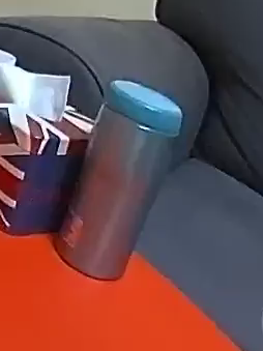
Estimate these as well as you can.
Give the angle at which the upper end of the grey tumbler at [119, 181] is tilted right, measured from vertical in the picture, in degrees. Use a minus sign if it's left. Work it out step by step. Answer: Ends: upper [151, 88]; lower [82, 272]
Result: 20
